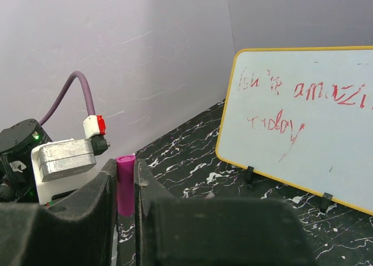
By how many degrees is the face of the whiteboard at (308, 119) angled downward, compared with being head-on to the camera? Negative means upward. 0
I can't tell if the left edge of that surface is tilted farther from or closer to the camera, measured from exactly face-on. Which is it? farther from the camera
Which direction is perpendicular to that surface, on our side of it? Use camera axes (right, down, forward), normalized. x=-0.62, y=0.03, z=-0.79
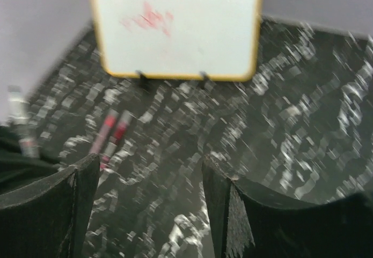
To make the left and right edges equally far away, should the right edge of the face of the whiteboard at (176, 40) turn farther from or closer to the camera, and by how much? turn it 18° farther from the camera
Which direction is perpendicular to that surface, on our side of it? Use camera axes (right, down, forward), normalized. x=-0.28, y=0.44, z=-0.85
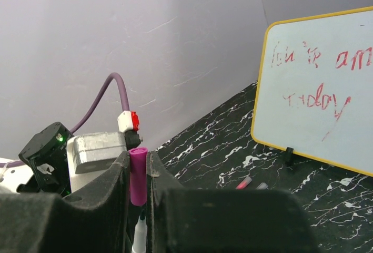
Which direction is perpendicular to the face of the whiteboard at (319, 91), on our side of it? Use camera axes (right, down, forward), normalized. x=-0.74, y=0.10, z=-0.67
